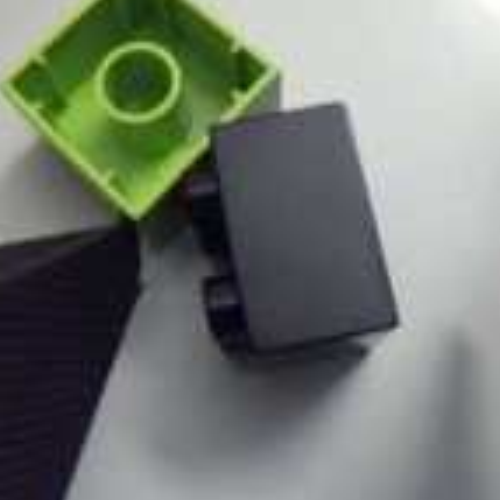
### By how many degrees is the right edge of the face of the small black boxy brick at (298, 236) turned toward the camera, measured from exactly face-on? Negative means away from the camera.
-3

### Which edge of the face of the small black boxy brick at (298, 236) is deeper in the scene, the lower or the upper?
Upper

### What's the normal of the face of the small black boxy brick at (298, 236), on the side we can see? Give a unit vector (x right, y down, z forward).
(0.00, -0.20, -0.98)

